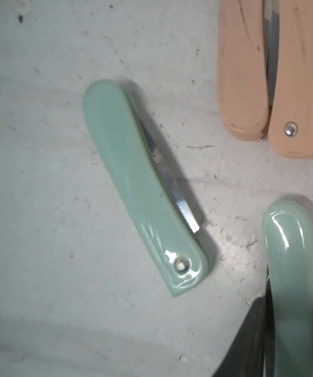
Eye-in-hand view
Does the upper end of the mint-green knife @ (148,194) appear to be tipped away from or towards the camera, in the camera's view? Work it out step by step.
Ends: upper (92,81); lower (194,286)
Axis, lower to upper (right, down, forward): (-0.39, -0.88, 0.28)
Result: away

